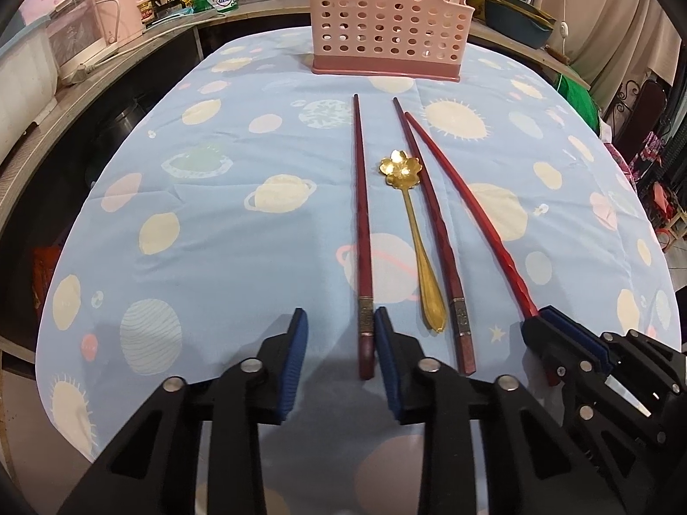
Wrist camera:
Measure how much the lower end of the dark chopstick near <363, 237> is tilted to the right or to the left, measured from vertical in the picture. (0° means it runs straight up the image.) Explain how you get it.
Ends: lower <366, 380>; upper <355, 94>
Result: right by 2°
